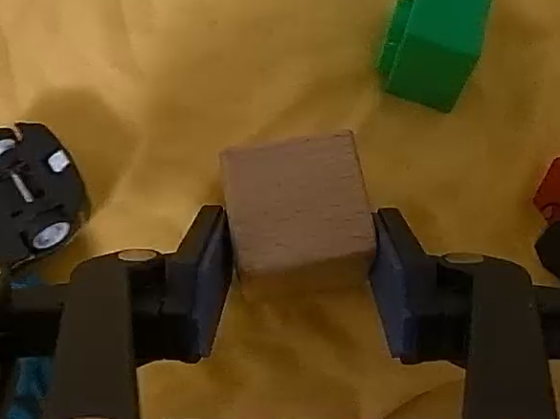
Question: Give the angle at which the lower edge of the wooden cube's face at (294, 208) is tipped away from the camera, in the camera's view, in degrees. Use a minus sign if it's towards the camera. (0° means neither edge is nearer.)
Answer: -20

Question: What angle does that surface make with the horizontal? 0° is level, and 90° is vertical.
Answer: 12 degrees

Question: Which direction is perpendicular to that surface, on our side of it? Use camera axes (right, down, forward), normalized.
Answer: [-0.07, -0.34, -0.94]

